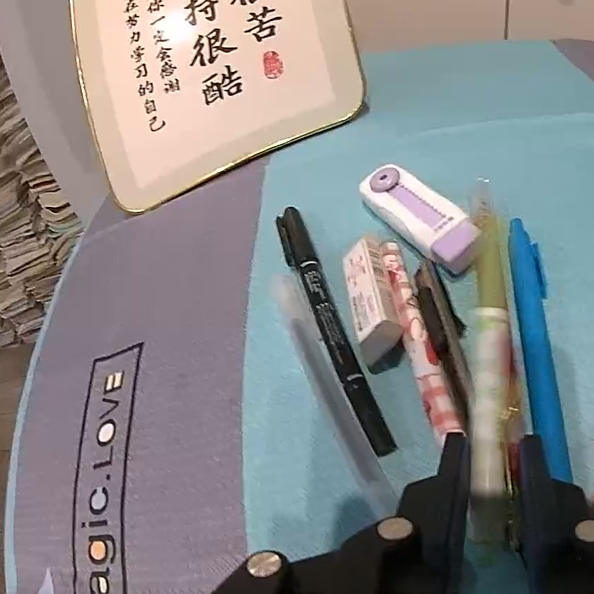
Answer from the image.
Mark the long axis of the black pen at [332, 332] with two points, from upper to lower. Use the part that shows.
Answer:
[287, 207] and [387, 453]
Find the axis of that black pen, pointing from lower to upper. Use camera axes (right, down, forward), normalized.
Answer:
(-0.25, -0.69, 0.68)
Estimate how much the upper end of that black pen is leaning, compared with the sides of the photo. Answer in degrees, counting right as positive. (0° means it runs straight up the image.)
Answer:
-22
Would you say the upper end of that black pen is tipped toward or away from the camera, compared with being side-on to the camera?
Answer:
Away
